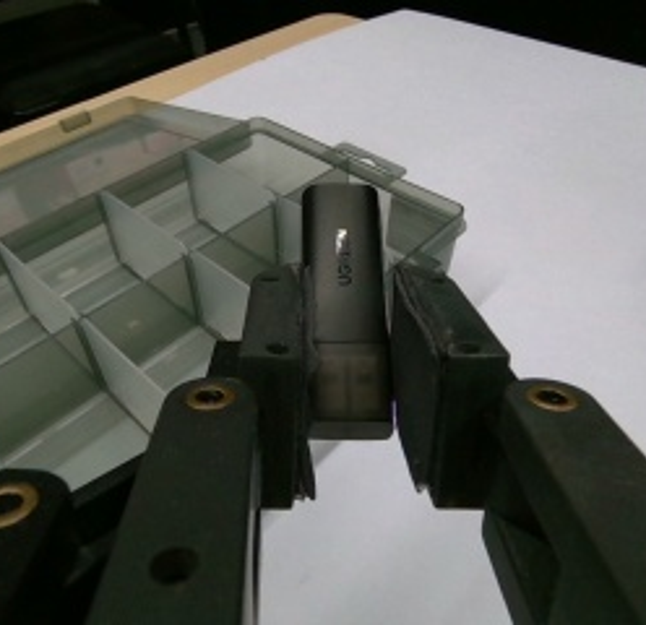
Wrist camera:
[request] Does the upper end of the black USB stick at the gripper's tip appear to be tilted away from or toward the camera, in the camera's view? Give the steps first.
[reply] Ends: upper <338, 184>; lower <356, 439>
Axis, lower to upper (right, down, forward): [-0.04, -0.88, 0.48]
Result: away from the camera
